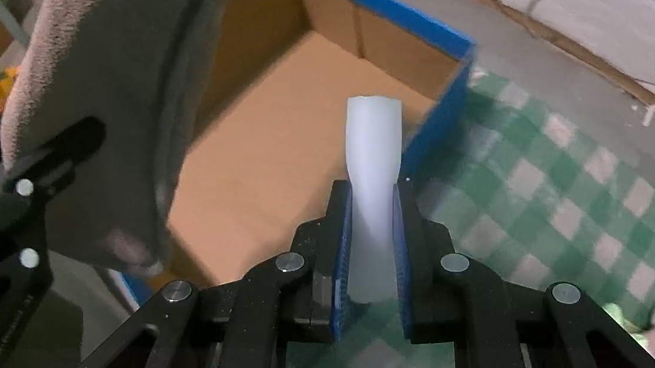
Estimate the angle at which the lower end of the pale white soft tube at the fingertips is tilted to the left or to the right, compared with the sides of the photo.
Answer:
Left by 2°
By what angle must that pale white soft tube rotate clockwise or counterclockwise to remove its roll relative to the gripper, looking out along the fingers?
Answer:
Turn it CCW by 2°
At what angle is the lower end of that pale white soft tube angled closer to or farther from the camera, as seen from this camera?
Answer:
Farther by 4°
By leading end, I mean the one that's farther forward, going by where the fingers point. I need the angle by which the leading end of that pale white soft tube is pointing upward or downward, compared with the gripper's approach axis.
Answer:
Up by 63°
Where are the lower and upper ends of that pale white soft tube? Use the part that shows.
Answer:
(371, 302) and (377, 96)
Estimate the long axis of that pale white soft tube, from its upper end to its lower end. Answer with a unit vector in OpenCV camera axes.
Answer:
x=-0.04, y=1.00, z=0.02
